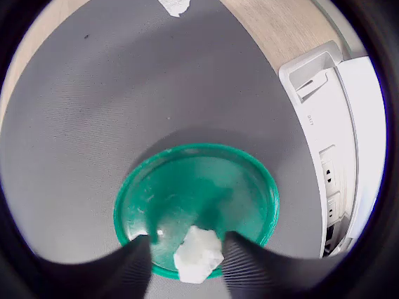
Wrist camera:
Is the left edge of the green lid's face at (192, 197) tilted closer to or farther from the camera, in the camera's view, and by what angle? Closer to the camera by 7 degrees
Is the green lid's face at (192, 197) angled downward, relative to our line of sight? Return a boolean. True
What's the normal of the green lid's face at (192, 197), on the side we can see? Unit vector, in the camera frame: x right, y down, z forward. [0.15, 0.15, -0.98]
